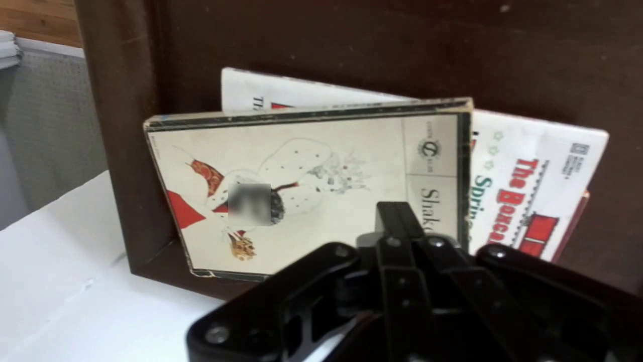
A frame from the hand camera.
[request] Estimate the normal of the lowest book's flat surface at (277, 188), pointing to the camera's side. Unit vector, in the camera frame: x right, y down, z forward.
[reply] (-0.25, 0.44, -0.86)
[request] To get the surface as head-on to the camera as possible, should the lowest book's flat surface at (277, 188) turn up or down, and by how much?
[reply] Turn it up by 29°.
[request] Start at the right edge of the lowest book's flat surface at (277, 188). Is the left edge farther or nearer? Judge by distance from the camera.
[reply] Farther.
